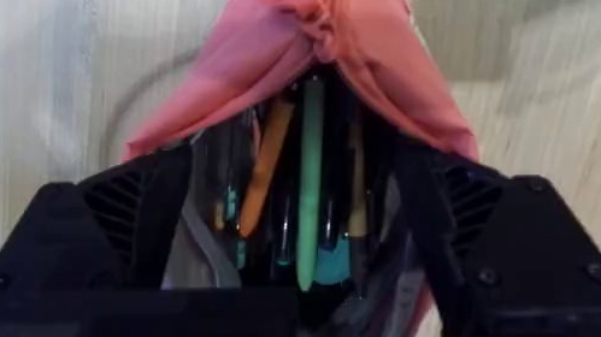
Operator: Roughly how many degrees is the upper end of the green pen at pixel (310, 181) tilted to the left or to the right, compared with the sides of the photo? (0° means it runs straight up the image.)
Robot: 2° to the right
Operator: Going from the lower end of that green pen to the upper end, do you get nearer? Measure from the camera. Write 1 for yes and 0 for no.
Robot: 1
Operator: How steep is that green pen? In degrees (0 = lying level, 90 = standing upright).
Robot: 0°
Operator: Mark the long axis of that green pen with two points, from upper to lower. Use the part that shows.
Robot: (314, 77) and (305, 290)
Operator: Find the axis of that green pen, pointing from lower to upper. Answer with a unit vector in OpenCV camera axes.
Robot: (0.04, -0.95, -0.32)
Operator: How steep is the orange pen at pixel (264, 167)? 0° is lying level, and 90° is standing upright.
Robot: 0°
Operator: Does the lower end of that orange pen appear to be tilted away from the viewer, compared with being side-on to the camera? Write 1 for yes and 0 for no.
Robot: 1
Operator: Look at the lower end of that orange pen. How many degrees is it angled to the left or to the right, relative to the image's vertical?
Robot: 17° to the left
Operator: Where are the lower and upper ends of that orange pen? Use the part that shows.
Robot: (243, 236) and (285, 99)
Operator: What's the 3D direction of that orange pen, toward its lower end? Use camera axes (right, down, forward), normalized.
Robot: (-0.29, 0.91, 0.31)
